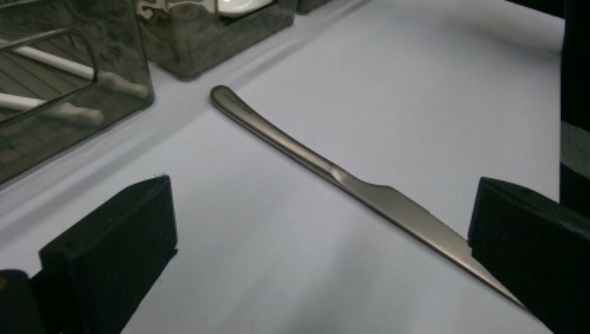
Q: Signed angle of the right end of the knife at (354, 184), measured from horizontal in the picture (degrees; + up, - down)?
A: -32
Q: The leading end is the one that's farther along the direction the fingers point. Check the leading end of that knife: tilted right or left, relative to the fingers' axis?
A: left
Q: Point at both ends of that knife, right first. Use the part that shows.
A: (538, 298) and (208, 95)
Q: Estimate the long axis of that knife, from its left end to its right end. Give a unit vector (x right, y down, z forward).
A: [0.81, 0.52, -0.28]
